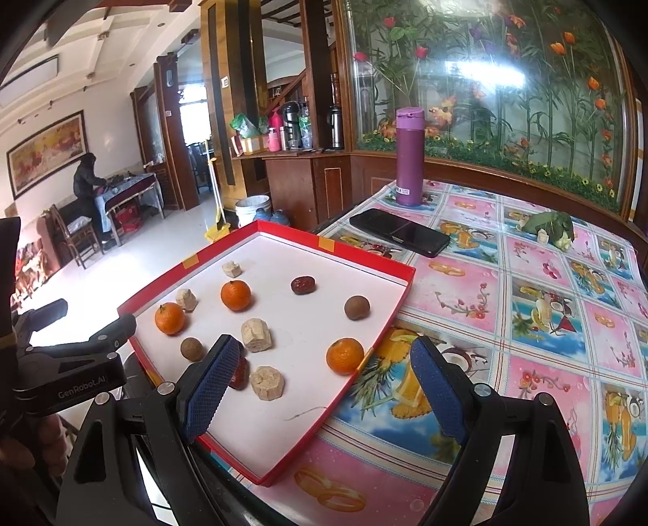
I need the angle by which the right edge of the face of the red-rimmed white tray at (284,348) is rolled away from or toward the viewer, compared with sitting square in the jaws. 2° toward.
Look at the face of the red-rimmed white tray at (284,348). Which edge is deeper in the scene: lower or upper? Upper.
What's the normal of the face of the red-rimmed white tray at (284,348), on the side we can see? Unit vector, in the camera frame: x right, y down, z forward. x=-0.02, y=-0.82, z=-0.57
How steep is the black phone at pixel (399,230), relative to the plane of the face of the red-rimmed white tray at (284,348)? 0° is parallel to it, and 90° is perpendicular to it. 1°.
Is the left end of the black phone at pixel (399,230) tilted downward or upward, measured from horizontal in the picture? Up.
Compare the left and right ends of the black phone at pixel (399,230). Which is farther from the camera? Left.
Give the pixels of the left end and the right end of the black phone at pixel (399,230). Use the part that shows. (351,212) and (446,251)
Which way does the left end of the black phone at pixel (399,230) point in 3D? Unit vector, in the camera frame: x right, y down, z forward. x=-0.67, y=-0.39, z=0.63
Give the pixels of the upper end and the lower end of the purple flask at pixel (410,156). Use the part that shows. (410,107) and (407,206)
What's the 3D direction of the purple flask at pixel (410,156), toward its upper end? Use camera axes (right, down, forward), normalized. x=-0.06, y=-0.84, z=-0.54
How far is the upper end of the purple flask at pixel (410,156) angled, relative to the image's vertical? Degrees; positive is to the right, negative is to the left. 2
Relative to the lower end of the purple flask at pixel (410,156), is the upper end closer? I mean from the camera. Yes.
